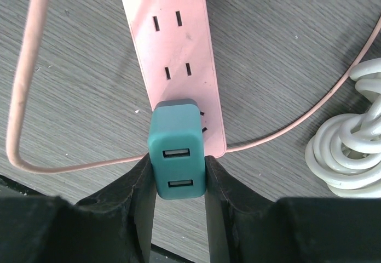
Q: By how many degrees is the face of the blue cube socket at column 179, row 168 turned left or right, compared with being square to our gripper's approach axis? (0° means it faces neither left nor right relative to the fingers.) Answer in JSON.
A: {"direction": "right", "degrees": 1}
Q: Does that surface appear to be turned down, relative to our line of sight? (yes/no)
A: Yes.
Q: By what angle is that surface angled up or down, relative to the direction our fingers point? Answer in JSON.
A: {"direction": "up", "degrees": 26}
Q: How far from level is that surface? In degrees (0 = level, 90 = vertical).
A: 5 degrees.
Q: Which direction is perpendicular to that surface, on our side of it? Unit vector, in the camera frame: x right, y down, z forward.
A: [0.03, 0.42, -0.91]
